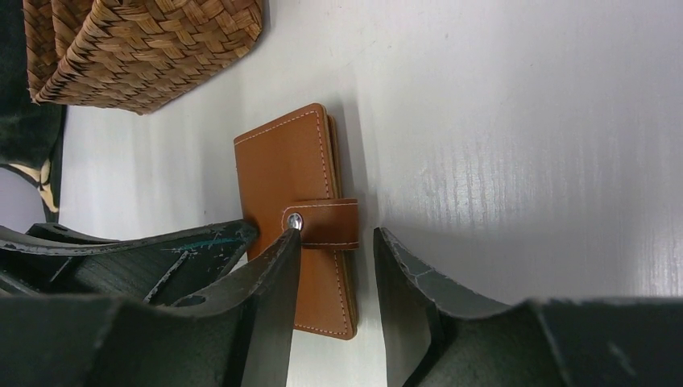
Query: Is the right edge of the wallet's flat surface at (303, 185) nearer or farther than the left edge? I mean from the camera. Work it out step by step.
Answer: Normal (right, down, forward): (-0.65, 0.06, -0.76)
Result: nearer
